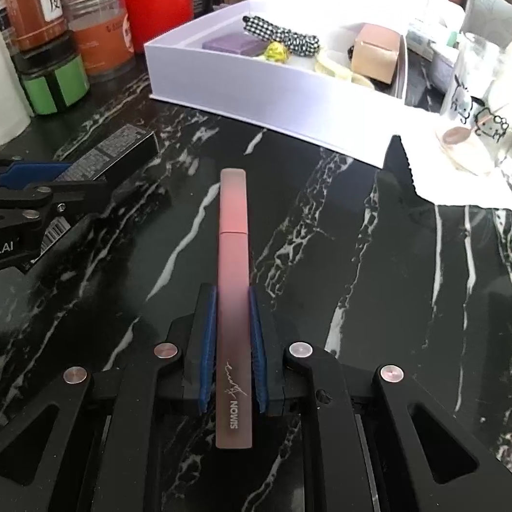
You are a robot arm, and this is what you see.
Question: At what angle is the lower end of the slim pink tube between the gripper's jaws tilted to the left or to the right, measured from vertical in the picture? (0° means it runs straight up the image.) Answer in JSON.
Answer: {"direction": "right", "degrees": 1}

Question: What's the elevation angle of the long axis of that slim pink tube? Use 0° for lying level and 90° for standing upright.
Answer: 3°

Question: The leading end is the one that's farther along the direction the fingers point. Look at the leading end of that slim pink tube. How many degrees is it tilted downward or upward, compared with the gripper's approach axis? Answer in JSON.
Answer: {"direction": "up", "degrees": 40}

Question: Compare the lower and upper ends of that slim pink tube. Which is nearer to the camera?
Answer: The lower end

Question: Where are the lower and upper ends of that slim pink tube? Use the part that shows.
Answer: (234, 448) and (231, 169)

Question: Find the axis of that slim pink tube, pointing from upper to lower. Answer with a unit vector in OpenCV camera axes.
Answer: x=0.05, y=0.89, z=-0.45

